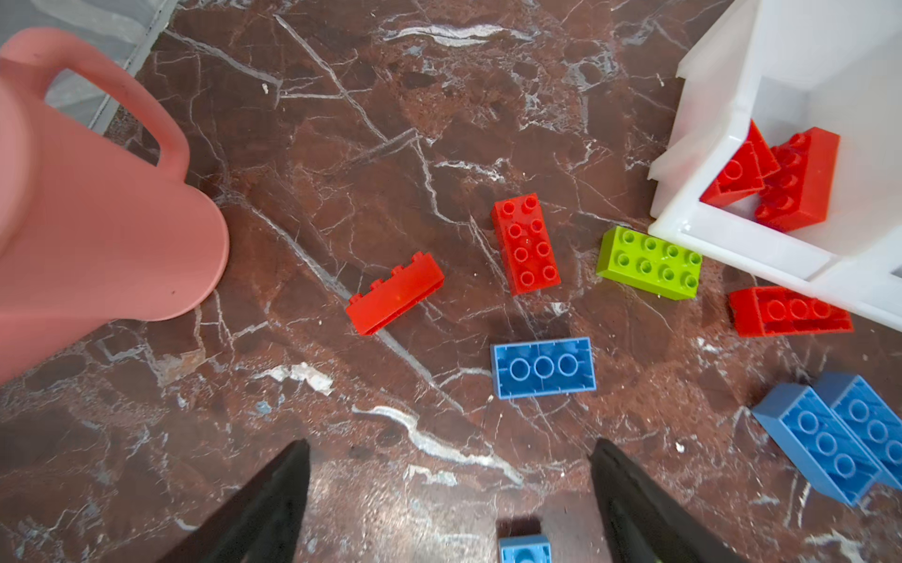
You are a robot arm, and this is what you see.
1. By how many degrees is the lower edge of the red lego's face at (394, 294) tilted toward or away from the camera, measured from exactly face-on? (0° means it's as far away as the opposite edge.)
toward the camera by 6°
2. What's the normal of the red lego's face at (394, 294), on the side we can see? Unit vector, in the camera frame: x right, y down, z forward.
x=0.04, y=-0.14, z=-0.99
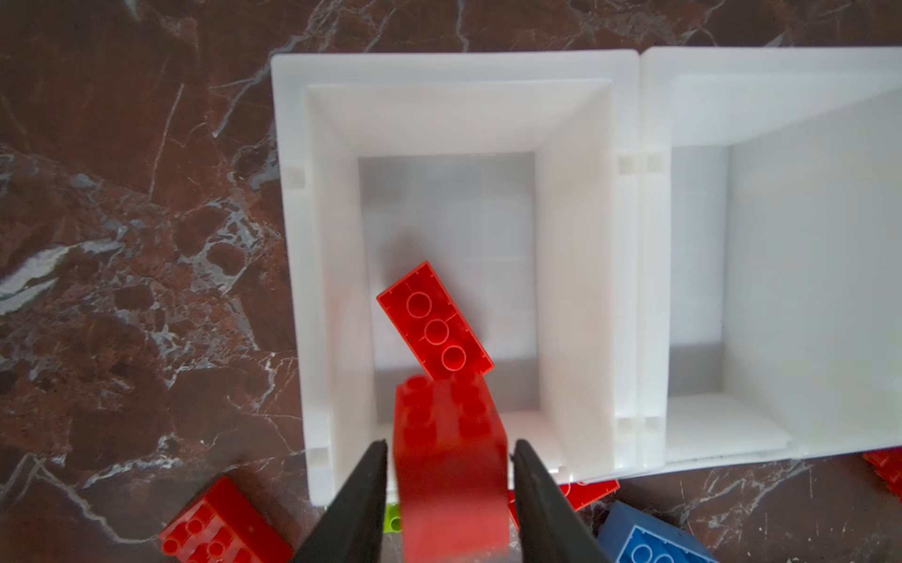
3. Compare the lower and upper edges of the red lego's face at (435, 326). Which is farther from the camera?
the lower edge
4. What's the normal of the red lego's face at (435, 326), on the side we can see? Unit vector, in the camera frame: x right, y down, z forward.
x=0.05, y=0.09, z=-0.99
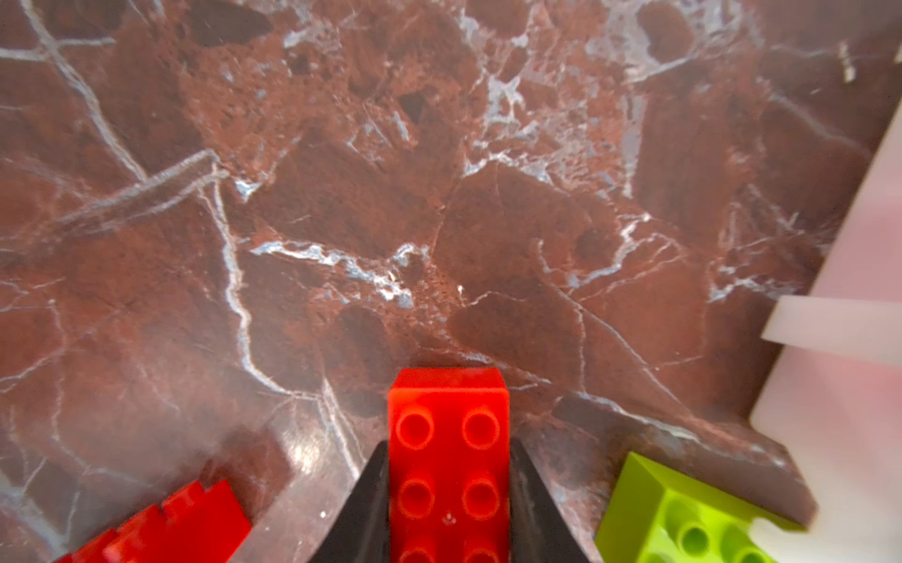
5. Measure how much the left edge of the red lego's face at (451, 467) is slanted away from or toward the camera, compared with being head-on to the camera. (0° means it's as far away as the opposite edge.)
0°
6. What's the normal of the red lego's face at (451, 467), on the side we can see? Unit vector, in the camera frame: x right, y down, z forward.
x=0.00, y=-0.04, z=-1.00
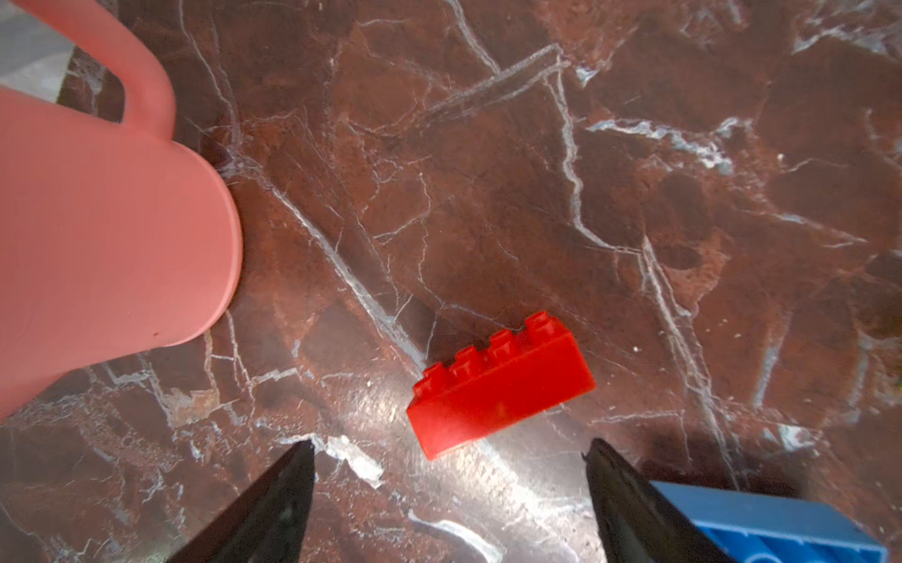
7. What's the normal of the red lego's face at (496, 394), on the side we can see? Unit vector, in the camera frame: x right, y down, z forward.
x=-0.15, y=0.06, z=-0.99
